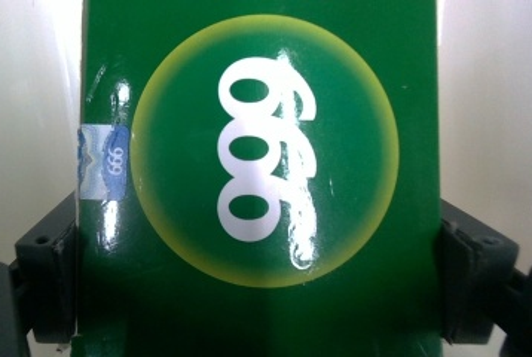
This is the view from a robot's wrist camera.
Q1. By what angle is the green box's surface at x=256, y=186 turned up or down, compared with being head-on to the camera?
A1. Down by 2°

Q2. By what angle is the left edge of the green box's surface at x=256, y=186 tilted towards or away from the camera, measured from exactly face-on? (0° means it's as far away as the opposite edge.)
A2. Towards the camera by 8°

